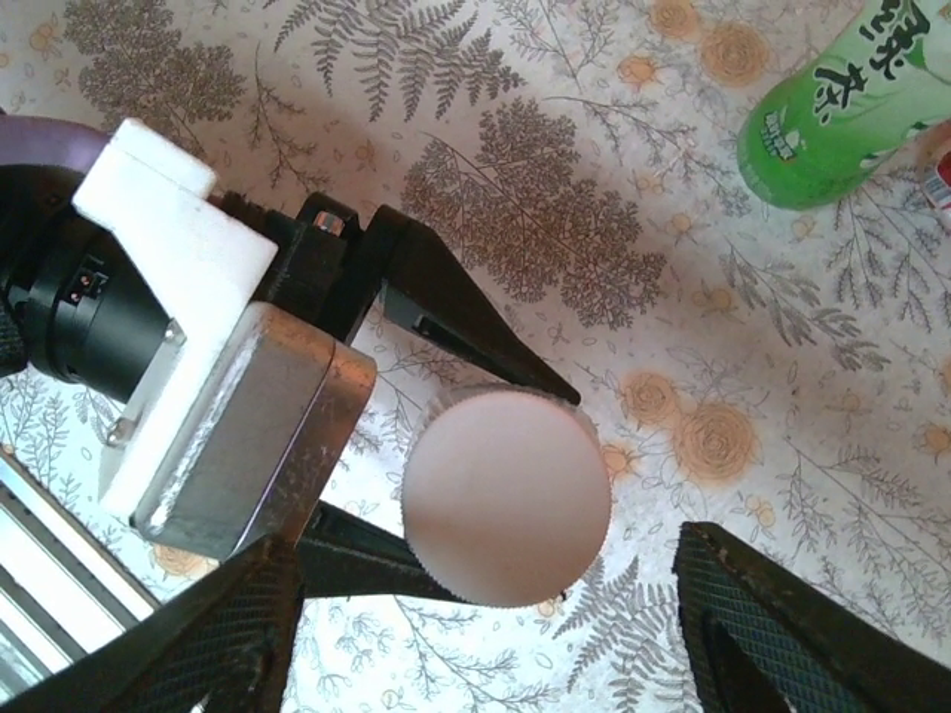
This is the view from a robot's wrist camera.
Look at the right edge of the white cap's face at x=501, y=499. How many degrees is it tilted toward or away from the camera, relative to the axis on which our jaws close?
away by 1°
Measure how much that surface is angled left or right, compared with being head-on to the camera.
right by 3°
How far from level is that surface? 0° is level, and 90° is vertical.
4°
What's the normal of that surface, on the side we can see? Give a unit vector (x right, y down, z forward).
(0.01, -0.17, -0.99)
